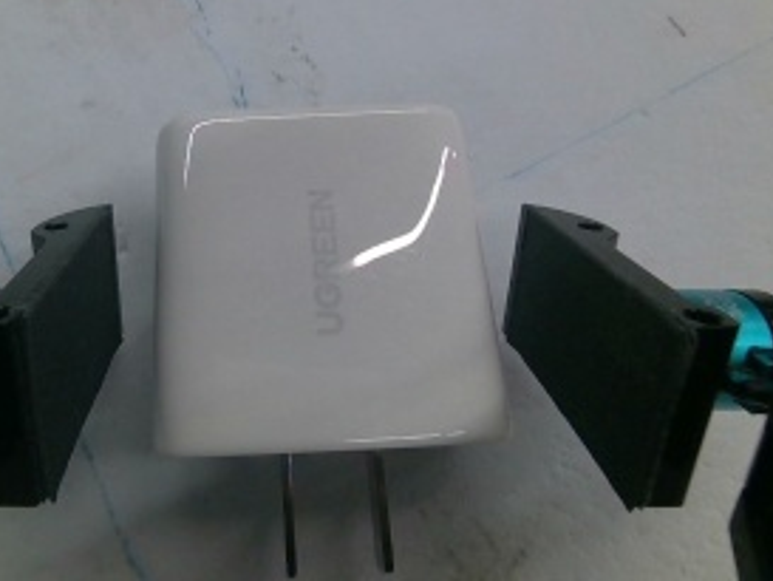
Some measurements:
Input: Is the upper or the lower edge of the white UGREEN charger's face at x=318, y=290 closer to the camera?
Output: the lower edge
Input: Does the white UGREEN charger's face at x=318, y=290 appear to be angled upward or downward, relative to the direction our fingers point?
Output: upward
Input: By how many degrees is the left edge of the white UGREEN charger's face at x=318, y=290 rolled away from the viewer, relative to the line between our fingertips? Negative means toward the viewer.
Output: 1
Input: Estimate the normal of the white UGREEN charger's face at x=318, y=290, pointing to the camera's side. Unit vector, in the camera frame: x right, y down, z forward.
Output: x=0.18, y=-0.25, z=-0.95
